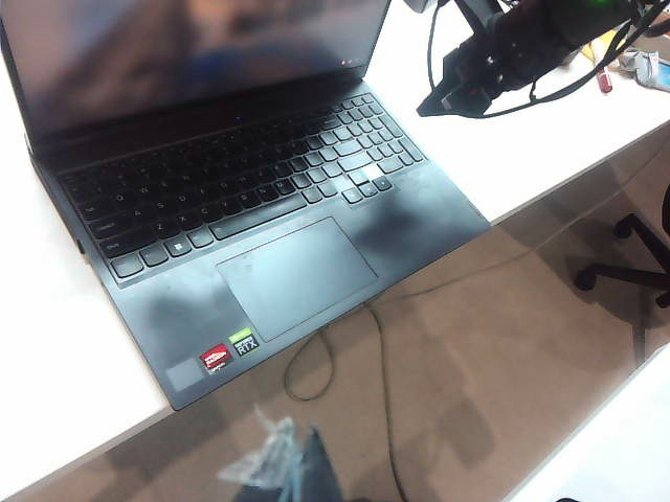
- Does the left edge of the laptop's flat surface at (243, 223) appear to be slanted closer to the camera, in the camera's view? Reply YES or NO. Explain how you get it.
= Normal (right, down, forward): (0.31, -0.52, -0.80)
Result: YES
